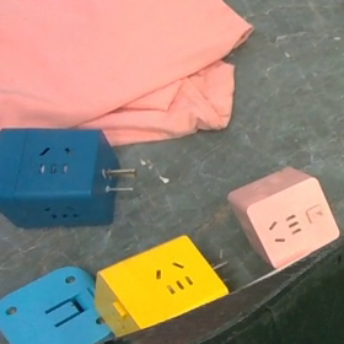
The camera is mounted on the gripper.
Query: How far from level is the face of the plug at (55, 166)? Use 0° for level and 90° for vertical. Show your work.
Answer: Normal (right, down, forward): x=-0.14, y=-0.45, z=-0.88
Up: x=-0.14, y=-0.45, z=-0.88
Result: 1 deg
